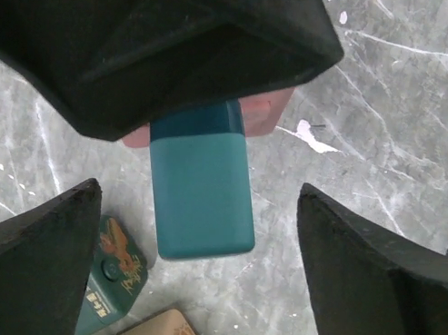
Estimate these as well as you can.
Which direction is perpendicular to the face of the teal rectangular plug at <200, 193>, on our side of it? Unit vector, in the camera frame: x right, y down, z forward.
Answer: [-0.04, -0.03, -1.00]
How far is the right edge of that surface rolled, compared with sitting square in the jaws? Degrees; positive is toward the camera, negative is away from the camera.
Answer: 4
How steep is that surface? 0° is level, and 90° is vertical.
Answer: 12 degrees
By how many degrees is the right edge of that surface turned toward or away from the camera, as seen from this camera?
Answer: 6 degrees toward
